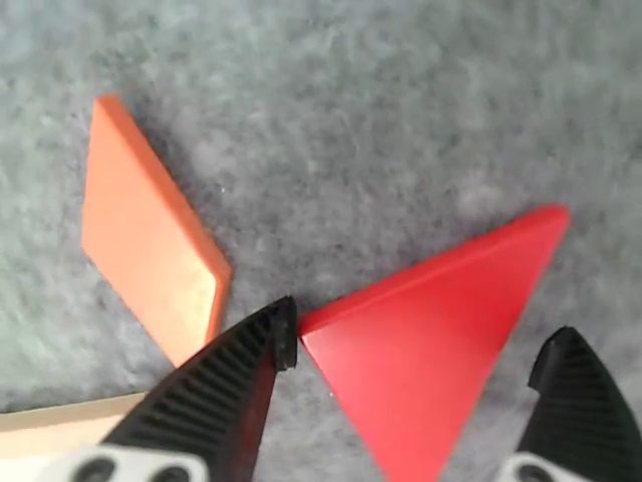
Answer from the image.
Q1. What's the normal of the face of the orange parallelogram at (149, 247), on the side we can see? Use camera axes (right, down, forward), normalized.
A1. (-0.13, 0.41, -0.91)

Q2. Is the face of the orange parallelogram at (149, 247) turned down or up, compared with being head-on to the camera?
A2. Down.

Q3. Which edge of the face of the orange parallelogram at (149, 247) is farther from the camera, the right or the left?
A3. The left edge.

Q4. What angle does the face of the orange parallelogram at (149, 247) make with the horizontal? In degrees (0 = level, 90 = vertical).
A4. 5°.

